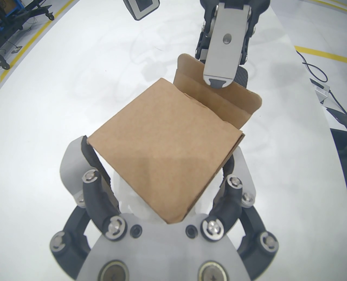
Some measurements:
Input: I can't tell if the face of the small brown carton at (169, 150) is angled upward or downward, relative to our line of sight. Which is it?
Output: upward
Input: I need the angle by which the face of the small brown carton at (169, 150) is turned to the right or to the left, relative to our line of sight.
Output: 4 deg to the right
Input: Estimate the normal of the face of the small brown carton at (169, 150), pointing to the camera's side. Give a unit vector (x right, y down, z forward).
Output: x=0.09, y=-0.41, z=-0.91
